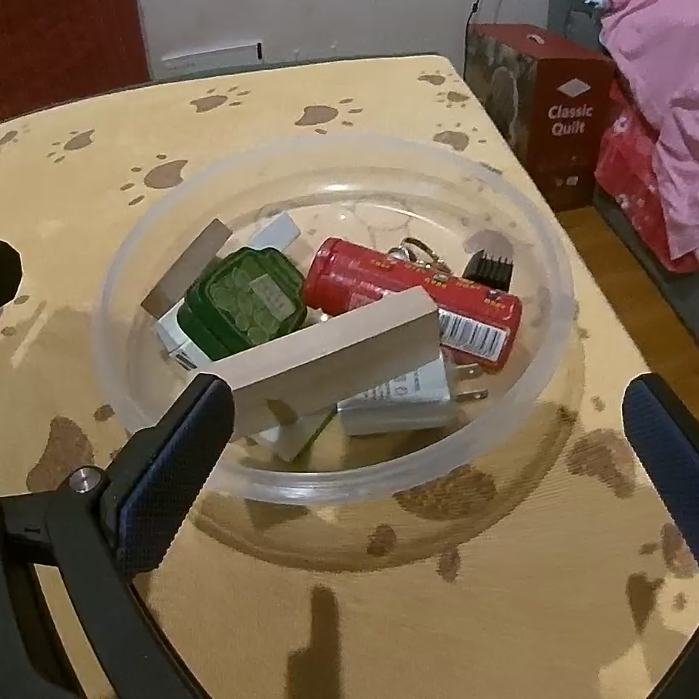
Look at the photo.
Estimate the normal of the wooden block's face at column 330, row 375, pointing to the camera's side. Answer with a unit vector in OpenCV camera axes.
[0.36, 0.68, -0.63]
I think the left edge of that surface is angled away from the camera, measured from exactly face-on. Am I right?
no
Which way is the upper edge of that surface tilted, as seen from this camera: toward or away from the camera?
toward
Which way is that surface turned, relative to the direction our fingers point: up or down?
down
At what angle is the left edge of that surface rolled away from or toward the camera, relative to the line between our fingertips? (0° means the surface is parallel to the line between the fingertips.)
29° toward
